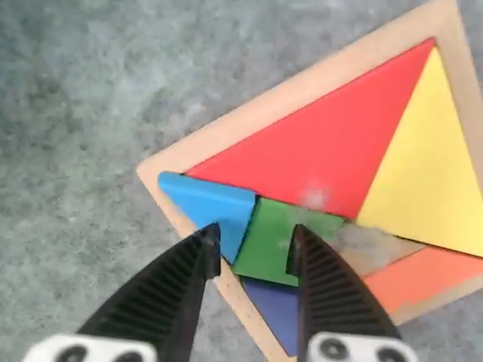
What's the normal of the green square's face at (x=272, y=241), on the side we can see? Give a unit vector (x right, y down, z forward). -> (0.01, 0.31, -0.95)
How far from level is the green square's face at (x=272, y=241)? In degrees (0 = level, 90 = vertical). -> 2 degrees
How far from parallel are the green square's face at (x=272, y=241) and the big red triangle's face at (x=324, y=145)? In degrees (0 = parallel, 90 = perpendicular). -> 3 degrees
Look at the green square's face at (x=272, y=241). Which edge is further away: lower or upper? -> The lower edge
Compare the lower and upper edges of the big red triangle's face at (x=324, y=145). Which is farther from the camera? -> The lower edge
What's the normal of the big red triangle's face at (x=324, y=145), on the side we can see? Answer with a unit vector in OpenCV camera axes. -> (0.02, 0.36, -0.93)
